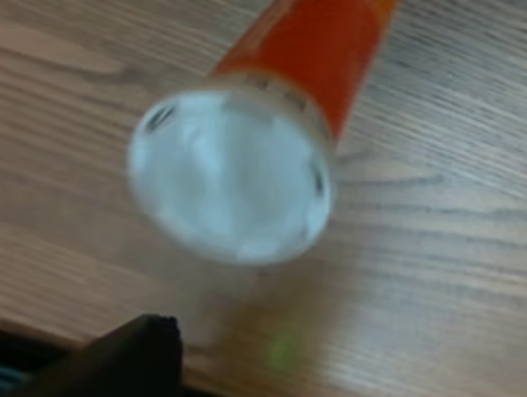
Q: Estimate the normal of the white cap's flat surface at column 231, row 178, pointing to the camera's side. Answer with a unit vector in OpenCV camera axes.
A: x=-0.30, y=0.60, z=-0.74
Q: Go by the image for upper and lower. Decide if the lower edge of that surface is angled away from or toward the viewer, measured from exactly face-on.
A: Away.
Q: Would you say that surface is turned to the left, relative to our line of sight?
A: Yep.
